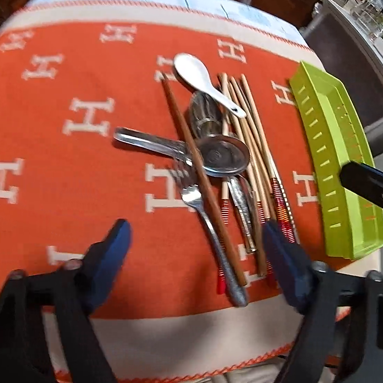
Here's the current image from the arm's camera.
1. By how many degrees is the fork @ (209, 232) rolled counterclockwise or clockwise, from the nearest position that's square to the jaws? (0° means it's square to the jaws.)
28 deg CCW
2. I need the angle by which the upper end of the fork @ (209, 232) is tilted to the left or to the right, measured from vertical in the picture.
25 deg left
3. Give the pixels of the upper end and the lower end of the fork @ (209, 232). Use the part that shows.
(175, 156) and (244, 306)
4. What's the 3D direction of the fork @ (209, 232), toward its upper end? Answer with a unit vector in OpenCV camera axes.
x=-0.41, y=-0.90, z=0.18
